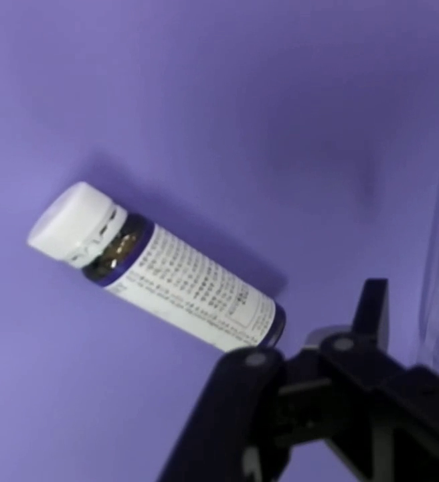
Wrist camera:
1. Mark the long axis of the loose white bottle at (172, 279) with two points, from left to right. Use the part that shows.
(48, 207) and (276, 340)
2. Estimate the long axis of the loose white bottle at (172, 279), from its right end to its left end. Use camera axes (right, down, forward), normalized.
(-0.76, -0.56, -0.33)
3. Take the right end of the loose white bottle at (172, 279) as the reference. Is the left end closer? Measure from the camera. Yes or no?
yes
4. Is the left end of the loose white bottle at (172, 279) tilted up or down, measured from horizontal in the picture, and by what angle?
30° up
